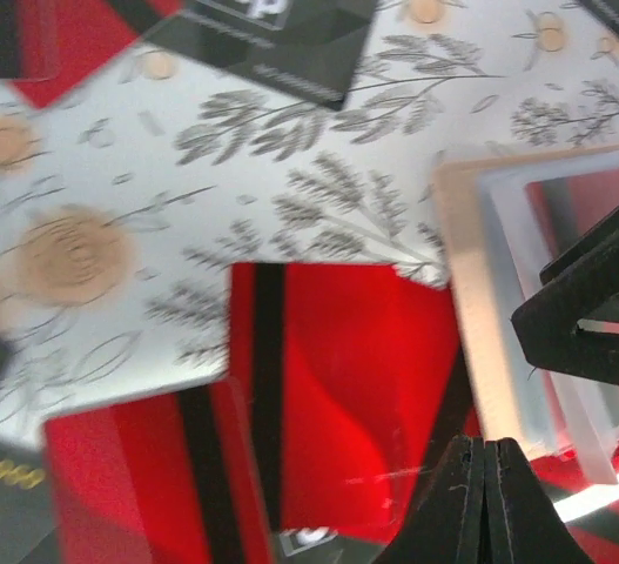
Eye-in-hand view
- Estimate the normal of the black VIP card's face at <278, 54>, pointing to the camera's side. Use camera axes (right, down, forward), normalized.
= (-0.08, -0.02, -1.00)
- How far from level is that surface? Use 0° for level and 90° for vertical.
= 1°
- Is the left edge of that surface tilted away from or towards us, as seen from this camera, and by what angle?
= 6° away from us
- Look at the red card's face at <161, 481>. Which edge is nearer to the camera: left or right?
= The right edge
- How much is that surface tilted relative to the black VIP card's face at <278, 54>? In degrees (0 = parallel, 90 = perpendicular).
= 2°
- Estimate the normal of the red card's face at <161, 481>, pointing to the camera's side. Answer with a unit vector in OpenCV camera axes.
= (-0.09, -0.05, -0.99)
